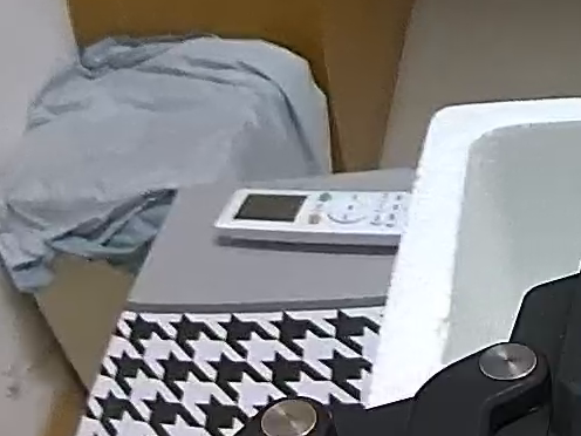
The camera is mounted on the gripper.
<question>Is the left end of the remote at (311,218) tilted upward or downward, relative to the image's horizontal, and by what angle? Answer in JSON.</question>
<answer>{"direction": "up", "degrees": 3}</answer>
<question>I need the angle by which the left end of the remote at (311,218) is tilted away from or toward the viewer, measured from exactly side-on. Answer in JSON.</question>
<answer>{"direction": "away", "degrees": 24}</answer>
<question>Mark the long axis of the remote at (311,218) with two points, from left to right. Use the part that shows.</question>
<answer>(213,212) and (410,221)</answer>
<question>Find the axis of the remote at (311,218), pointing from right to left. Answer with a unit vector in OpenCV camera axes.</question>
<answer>x=-0.90, y=-0.02, z=0.43</answer>
